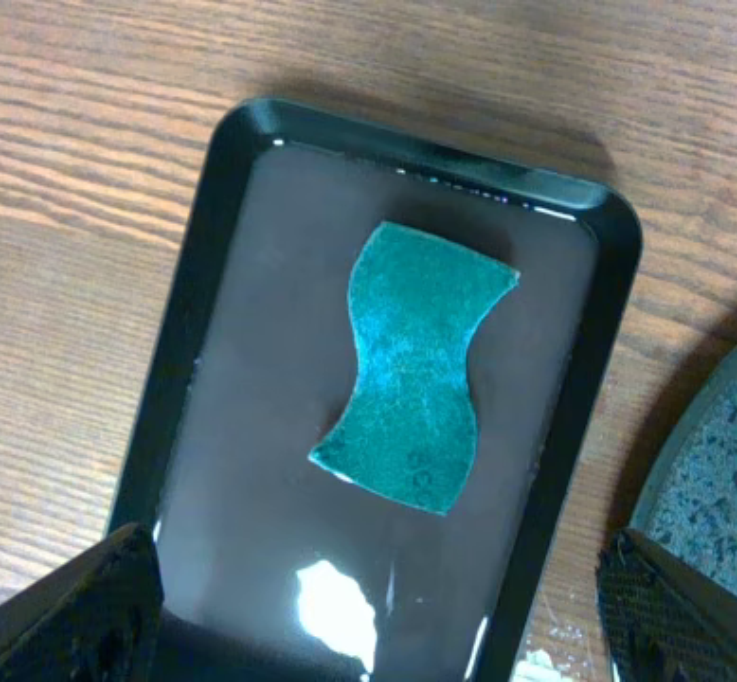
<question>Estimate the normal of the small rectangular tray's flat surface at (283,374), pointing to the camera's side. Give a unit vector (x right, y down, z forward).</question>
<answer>(-0.09, 0.02, -1.00)</answer>
